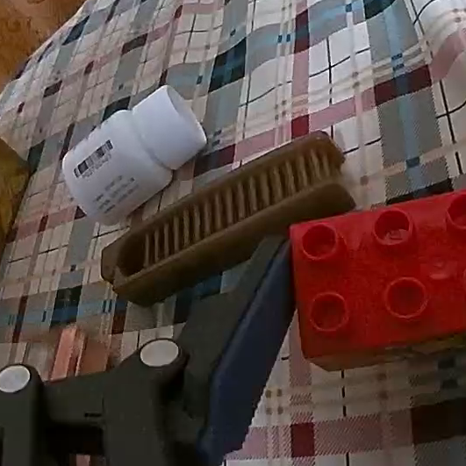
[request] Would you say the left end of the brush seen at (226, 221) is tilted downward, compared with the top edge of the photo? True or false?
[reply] true
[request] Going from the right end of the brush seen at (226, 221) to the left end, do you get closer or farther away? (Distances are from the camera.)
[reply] farther away
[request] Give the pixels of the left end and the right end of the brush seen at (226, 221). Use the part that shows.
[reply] (110, 289) and (343, 152)
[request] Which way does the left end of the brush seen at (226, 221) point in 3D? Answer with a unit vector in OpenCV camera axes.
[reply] (-0.79, 0.45, 0.42)
